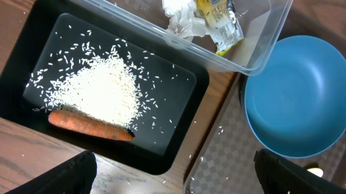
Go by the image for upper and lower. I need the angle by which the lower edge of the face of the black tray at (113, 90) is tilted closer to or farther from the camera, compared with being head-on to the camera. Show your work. Normal (right, down, forward): (0.13, 0.03, -0.99)
Result: 0°
